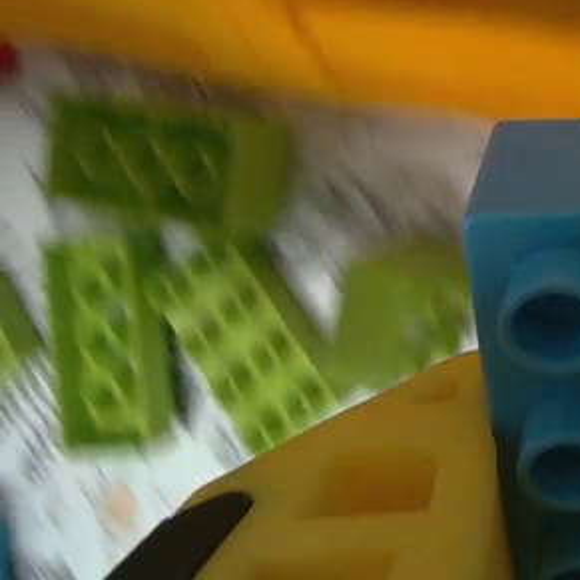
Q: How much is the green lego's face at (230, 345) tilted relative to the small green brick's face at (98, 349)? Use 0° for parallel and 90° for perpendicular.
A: 7°.
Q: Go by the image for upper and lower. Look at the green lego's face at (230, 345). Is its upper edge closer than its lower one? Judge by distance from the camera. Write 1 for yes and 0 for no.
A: 1
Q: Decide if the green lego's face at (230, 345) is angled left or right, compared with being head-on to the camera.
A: Left.
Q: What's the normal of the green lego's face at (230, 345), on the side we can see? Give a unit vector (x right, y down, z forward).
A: [-0.58, 0.15, -0.80]
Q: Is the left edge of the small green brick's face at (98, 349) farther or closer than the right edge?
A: Farther.
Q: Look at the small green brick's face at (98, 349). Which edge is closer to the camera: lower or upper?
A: The upper edge.
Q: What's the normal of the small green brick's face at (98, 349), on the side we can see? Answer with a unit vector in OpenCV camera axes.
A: [-0.64, 0.21, -0.74]
